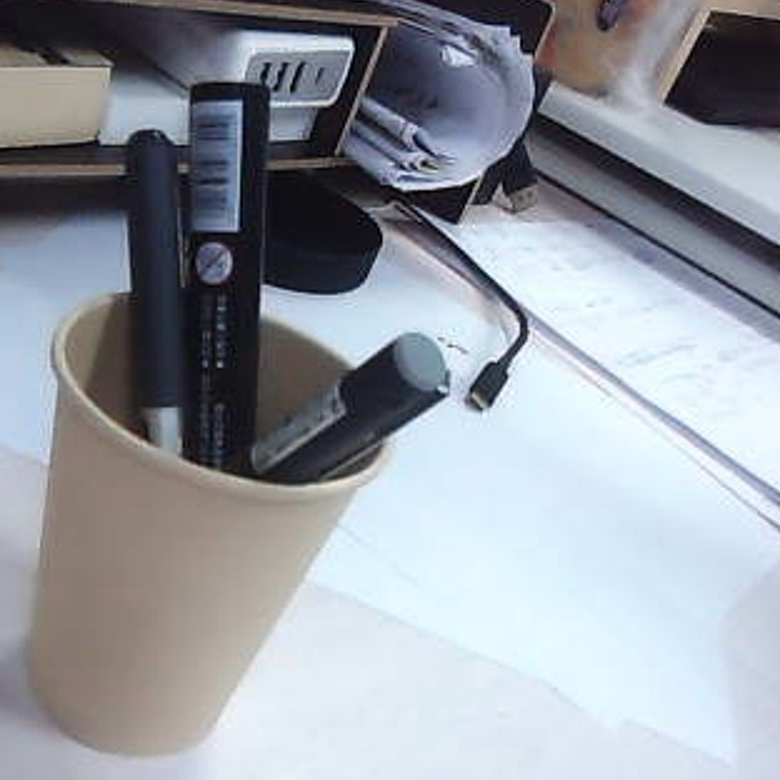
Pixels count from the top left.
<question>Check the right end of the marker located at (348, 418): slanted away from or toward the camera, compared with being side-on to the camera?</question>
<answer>toward the camera</answer>
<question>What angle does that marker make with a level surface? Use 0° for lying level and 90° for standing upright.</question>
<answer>62 degrees</answer>
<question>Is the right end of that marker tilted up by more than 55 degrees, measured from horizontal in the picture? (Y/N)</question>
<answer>N</answer>
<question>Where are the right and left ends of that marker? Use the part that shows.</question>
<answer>(443, 352) and (257, 481)</answer>
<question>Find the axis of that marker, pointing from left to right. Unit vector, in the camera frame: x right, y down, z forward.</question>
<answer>[0.73, -0.51, -0.46]</answer>
